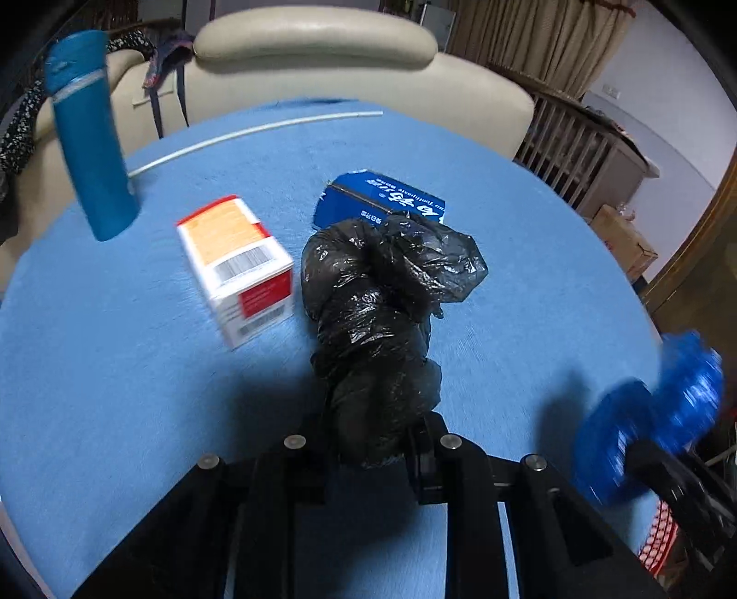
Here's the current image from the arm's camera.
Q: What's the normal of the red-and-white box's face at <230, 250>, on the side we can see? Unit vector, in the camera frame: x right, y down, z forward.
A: [0.16, -0.58, -0.80]
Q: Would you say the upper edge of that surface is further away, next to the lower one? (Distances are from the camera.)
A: Yep
